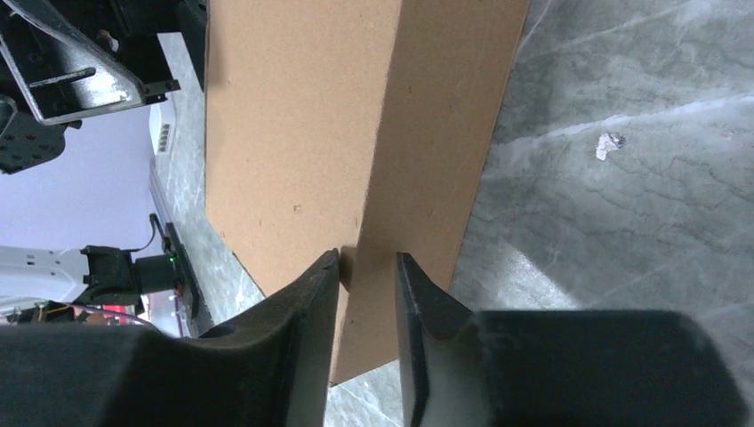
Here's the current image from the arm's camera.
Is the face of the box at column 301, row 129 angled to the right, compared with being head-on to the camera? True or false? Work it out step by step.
Normal (right, down, forward): (-0.77, 0.09, -0.63)
Result: false
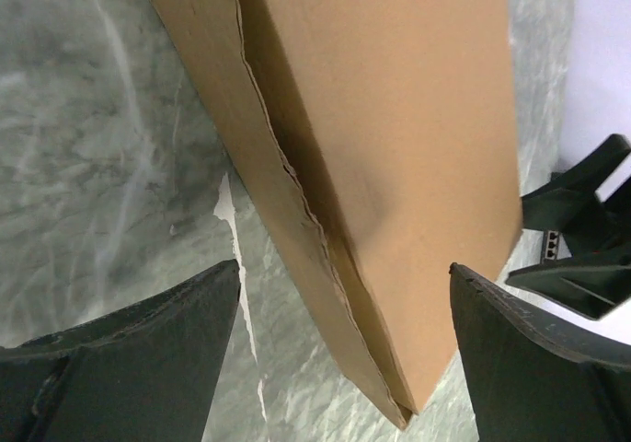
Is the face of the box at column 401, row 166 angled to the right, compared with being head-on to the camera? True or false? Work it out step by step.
Normal (right, down, forward): (0.68, 0.16, -0.71)
Result: true
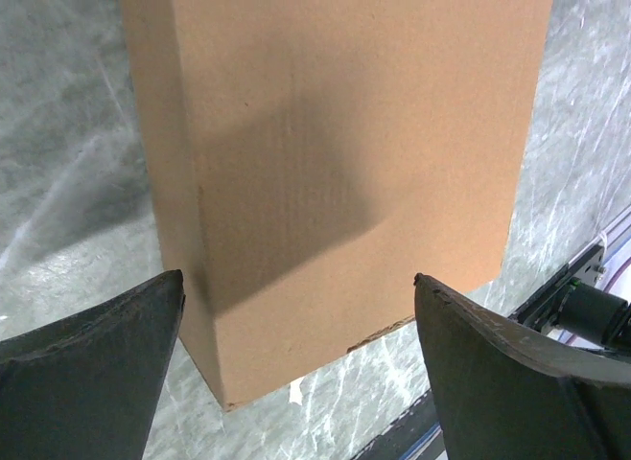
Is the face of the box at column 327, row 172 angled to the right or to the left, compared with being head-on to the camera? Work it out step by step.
Normal (right, down, forward): (0.57, 0.34, -0.75)
Result: to the right
